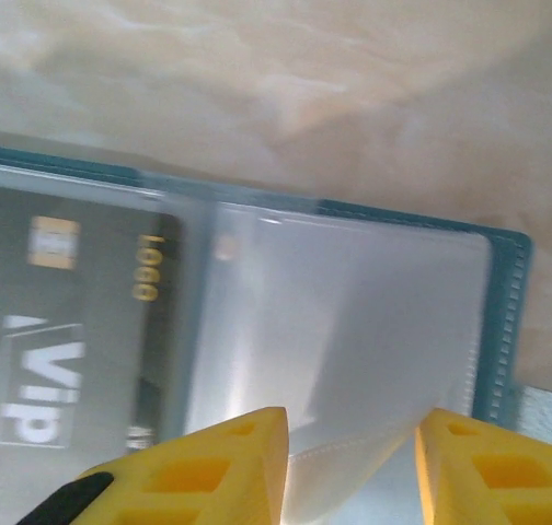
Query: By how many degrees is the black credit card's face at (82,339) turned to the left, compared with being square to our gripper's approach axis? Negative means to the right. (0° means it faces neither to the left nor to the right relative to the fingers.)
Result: -9
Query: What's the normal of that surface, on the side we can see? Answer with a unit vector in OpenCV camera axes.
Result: [-0.03, 0.06, -1.00]
